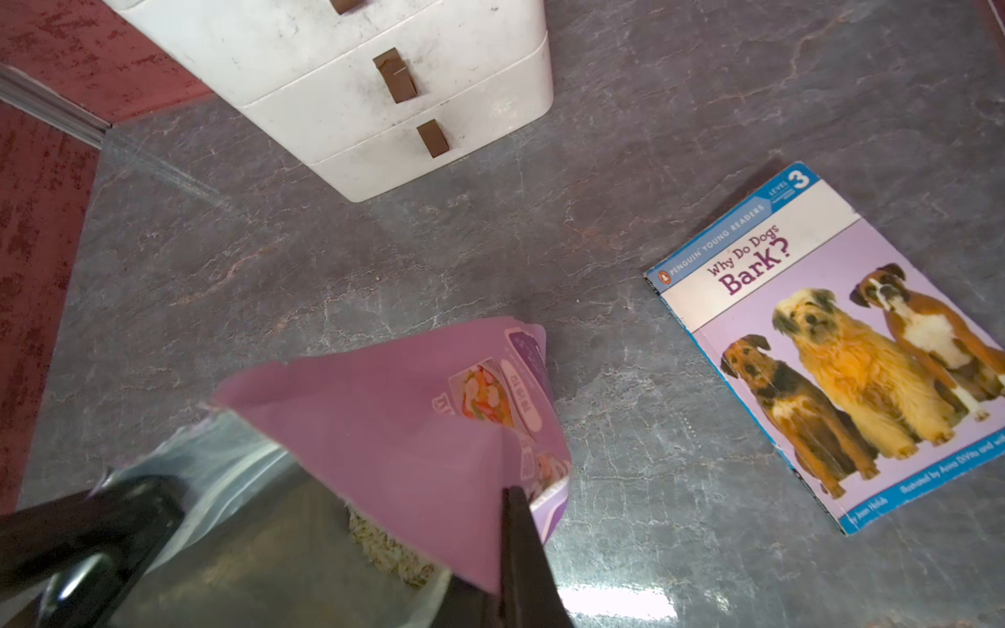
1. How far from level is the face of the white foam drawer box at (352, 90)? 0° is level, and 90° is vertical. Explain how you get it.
Normal (right, down, forward): [0.29, 0.92, -0.28]
Up: [-0.22, -0.21, -0.95]
Result: 89 deg
